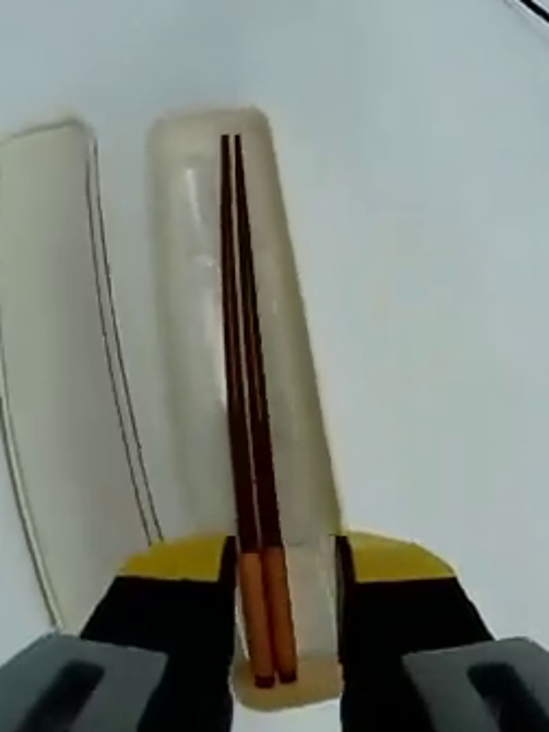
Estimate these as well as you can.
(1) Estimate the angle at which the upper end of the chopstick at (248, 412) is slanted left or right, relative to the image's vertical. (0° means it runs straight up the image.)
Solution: Left by 5°
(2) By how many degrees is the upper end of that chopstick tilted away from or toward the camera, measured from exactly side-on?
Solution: Away by 5°
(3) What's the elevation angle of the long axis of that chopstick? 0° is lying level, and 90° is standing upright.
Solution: 1°
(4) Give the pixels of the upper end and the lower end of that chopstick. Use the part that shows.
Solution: (228, 135) and (276, 684)
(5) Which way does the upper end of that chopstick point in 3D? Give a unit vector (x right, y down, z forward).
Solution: x=-0.09, y=-0.98, z=0.16
